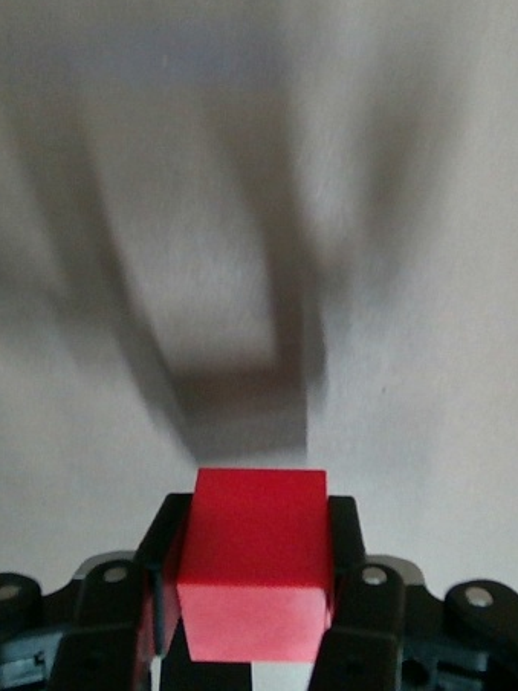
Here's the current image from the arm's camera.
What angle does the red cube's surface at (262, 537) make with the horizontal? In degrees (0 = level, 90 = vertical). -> 89 deg
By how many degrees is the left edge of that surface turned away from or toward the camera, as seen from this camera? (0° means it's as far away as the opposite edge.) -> 3 deg away from the camera
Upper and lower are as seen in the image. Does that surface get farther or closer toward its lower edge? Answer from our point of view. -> closer
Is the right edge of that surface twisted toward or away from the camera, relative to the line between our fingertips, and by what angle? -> 1 deg away from the camera
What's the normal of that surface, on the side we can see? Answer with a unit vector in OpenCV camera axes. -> x=-0.03, y=-0.79, z=-0.61
